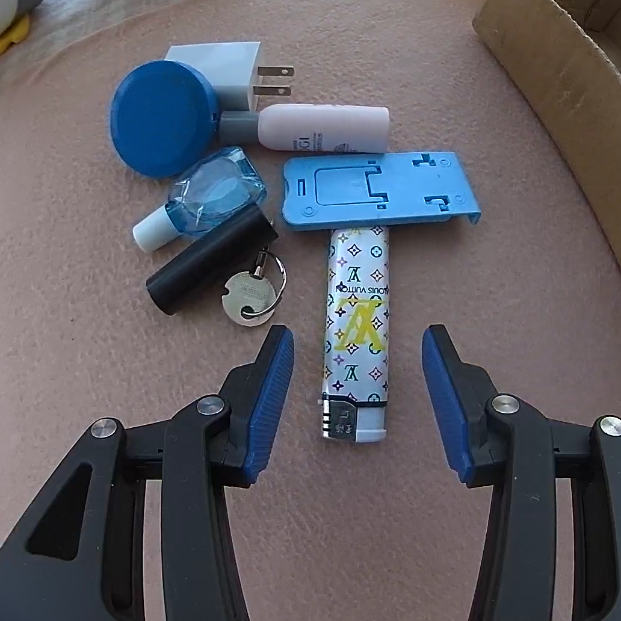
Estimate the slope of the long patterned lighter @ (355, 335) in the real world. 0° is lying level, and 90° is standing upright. 0 degrees.
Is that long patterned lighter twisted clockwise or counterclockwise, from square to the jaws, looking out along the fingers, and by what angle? Counterclockwise by 1 degree.
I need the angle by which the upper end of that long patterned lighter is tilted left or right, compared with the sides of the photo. 0 degrees.
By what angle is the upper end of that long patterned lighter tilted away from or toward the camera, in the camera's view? Away by 5 degrees.
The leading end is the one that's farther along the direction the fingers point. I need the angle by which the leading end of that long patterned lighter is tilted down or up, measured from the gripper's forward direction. Up by 55 degrees.
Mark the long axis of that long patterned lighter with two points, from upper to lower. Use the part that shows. (354, 227) and (356, 442)
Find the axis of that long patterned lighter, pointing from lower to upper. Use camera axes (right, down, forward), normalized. [0.02, -0.99, 0.14]
